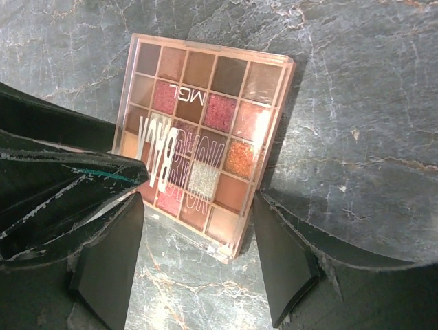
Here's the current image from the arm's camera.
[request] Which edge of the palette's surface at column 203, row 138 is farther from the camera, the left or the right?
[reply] left
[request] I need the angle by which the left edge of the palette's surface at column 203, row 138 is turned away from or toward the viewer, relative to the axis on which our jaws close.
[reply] 35° away
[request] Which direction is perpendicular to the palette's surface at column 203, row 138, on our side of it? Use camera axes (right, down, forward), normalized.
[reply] [-0.52, 0.06, -0.85]
